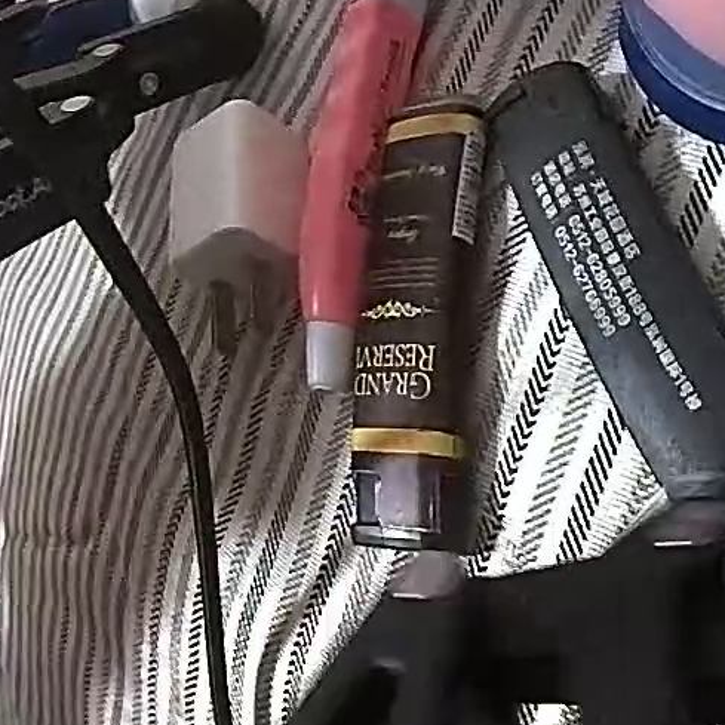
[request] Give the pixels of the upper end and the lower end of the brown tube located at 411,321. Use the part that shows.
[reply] 443,94 and 405,550
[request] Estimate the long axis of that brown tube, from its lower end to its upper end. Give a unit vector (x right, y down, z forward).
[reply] [0.13, -0.98, 0.18]
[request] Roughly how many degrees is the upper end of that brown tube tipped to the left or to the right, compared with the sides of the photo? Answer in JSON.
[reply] {"direction": "right", "degrees": 5}
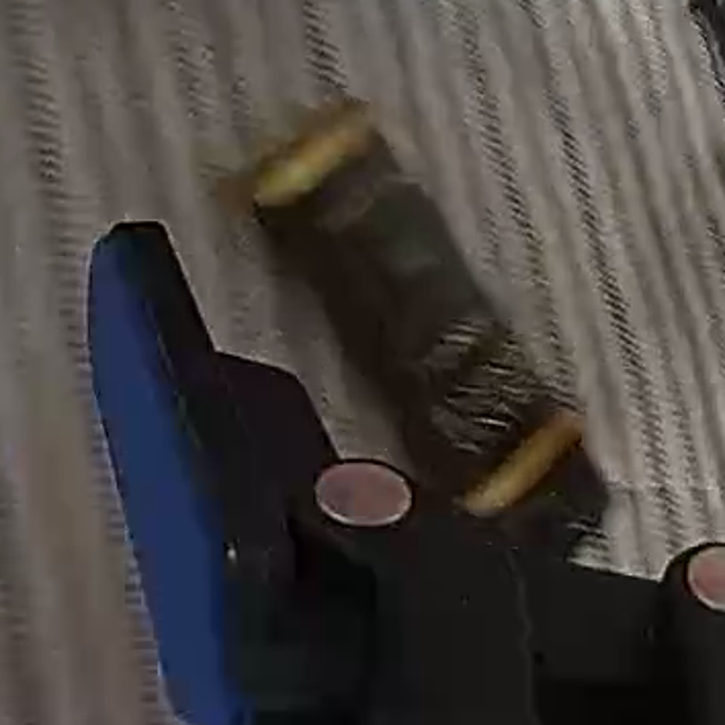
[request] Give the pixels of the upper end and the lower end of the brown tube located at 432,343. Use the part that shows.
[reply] 283,134 and 574,553
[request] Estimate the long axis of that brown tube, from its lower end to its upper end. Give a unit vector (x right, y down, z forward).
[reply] [-0.57, -0.80, -0.18]
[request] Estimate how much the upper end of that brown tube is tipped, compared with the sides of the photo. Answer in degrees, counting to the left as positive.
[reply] 35
